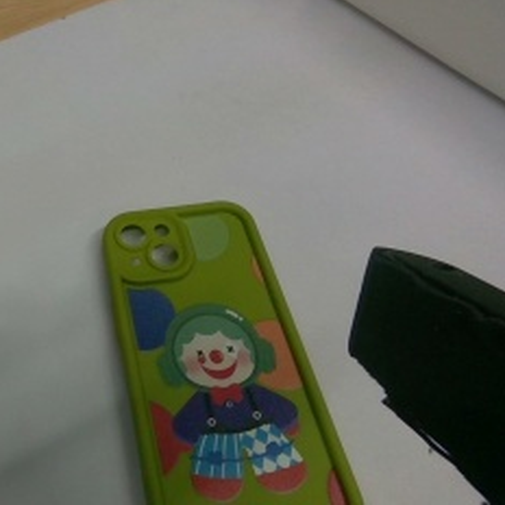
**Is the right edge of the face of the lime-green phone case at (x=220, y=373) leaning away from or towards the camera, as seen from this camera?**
away from the camera

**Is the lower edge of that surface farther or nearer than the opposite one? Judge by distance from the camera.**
nearer

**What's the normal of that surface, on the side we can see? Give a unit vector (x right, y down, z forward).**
(0.26, -0.52, -0.82)

